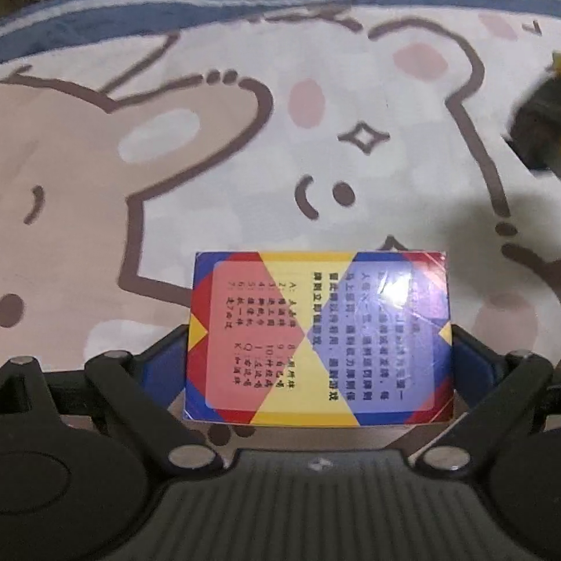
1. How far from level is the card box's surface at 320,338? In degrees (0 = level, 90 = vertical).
7°
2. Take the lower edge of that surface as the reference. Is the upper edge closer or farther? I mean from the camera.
farther
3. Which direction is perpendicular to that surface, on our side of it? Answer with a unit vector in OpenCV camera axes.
[-0.11, -0.31, -0.95]
